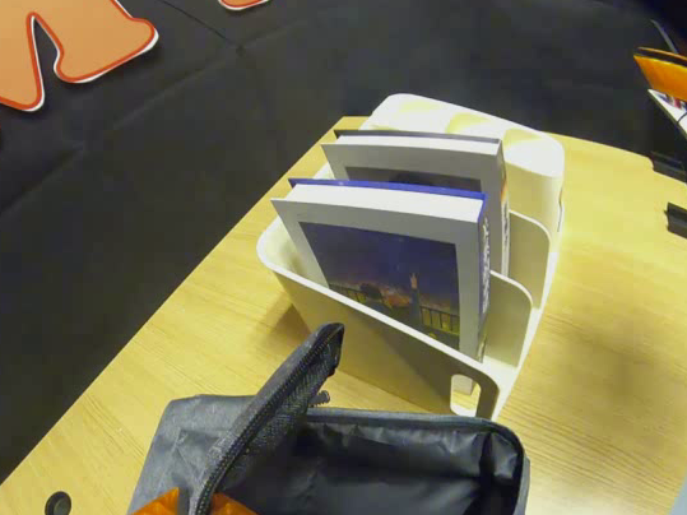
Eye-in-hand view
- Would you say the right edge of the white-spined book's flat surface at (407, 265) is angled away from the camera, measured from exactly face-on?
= No
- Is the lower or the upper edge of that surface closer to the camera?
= The upper edge
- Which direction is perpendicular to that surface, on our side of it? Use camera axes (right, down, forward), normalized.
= x=-0.47, y=0.65, z=-0.59
